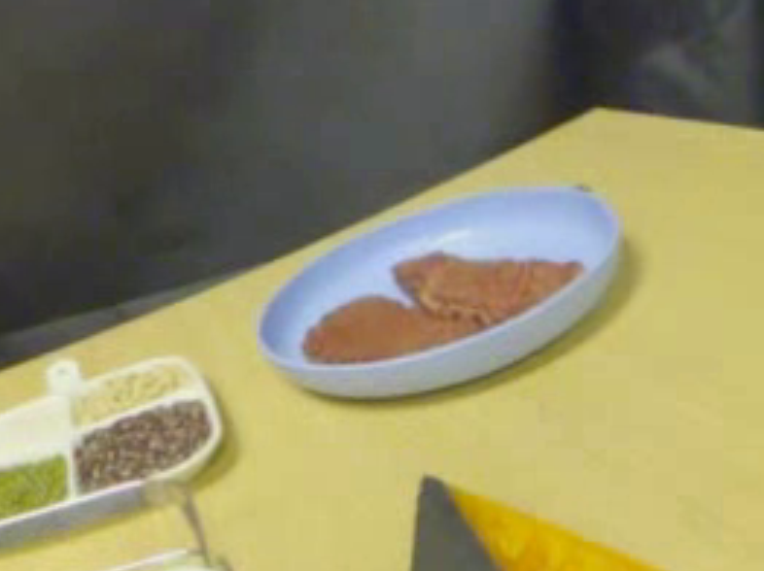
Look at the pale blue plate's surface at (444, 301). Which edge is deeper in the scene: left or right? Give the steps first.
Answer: Normal (right, down, forward): (-0.38, -0.84, -0.39)
Result: the left edge
